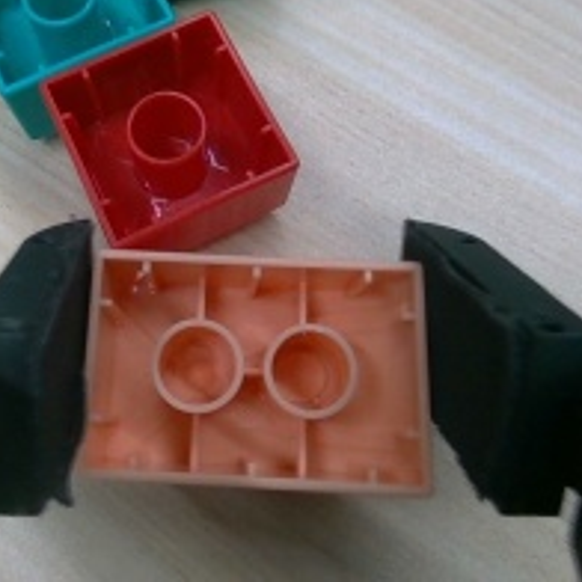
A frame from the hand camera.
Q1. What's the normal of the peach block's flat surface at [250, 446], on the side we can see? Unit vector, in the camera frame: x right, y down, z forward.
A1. [0.13, -0.23, -0.96]

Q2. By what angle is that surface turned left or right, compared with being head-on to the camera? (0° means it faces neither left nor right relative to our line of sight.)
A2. Right by 4°.

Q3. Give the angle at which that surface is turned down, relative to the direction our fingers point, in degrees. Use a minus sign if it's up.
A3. -37

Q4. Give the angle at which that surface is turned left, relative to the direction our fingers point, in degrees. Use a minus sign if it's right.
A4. 2

